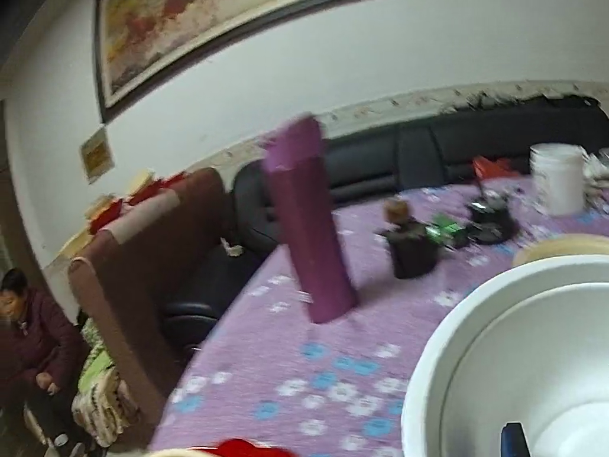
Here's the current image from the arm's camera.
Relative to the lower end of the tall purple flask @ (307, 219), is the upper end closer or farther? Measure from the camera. closer
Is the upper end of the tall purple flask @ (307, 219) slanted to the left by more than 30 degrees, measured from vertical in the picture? no
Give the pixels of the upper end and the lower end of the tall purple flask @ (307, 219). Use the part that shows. (286, 120) and (336, 318)
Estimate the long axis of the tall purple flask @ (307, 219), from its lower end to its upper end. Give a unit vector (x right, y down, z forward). (-0.28, -0.95, -0.15)
